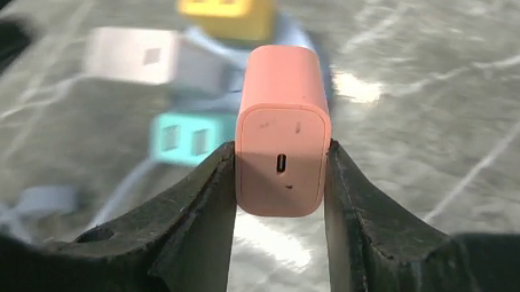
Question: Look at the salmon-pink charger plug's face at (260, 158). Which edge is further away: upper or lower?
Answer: the lower edge

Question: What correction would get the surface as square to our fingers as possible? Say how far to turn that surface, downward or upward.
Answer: turn it downward by 21 degrees

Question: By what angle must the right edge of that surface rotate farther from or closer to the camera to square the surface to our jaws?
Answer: turn it closer to the camera by 1 degree

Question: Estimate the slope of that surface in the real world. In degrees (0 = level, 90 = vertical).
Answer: 40 degrees

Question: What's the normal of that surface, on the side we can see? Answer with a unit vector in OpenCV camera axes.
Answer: x=-0.07, y=0.57, z=-0.82

